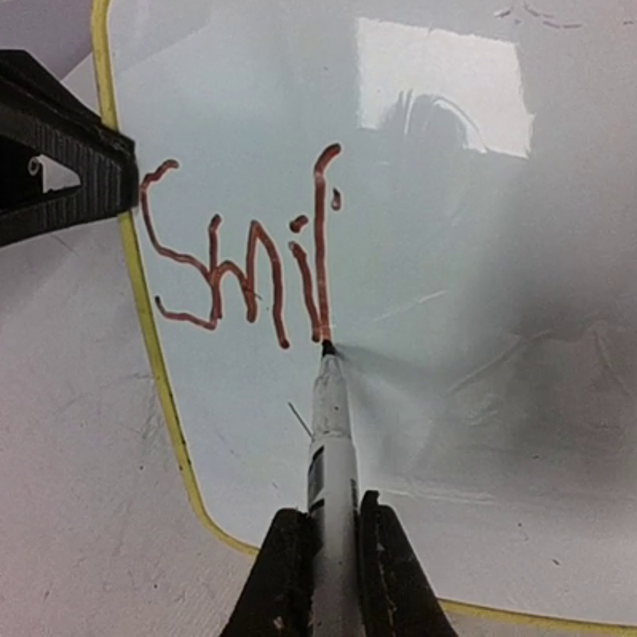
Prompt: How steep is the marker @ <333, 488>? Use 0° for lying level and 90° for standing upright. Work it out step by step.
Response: Ends: upper <327, 340>; lower <339, 636>
Axis, lower to upper (right, down, forward): x=0.00, y=-0.39, z=0.92
Up: x=-0.26, y=-0.47, z=-0.84
Result: 36°

